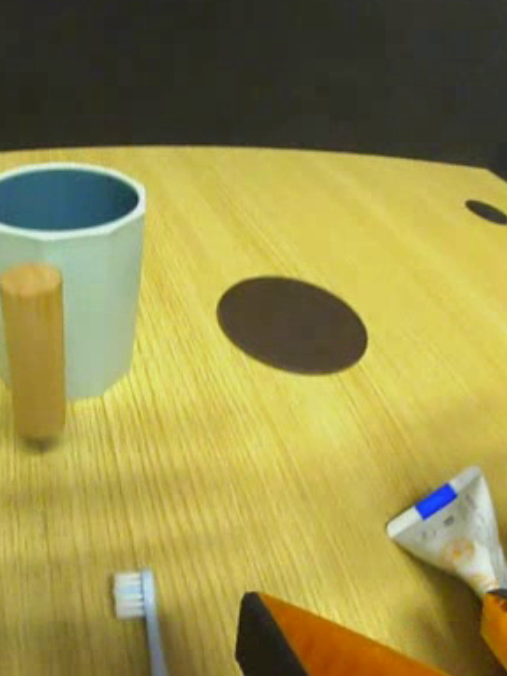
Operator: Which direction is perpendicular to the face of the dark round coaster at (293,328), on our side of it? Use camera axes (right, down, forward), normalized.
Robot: [0.22, -0.71, -0.67]
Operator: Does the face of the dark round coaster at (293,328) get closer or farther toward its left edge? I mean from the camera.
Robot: Closer
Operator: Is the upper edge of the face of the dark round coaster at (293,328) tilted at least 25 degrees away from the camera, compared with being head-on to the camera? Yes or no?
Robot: Yes
